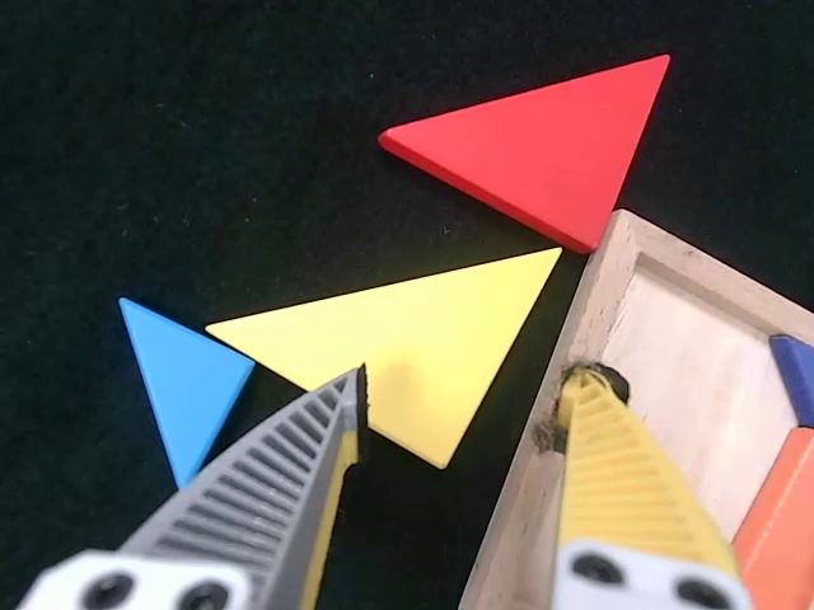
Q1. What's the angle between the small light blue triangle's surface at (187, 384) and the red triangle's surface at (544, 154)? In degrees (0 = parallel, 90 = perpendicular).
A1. 1 degree.

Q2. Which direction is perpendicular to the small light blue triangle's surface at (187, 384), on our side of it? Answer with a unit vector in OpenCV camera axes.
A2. x=0.20, y=-0.08, z=-0.98

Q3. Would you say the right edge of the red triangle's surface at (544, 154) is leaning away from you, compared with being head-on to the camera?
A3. Yes.

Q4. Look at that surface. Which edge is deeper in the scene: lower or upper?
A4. Upper.

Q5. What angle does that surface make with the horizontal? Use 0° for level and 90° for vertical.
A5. 2 degrees.

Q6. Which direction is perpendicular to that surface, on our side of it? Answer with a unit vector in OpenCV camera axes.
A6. x=0.23, y=-0.08, z=-0.97

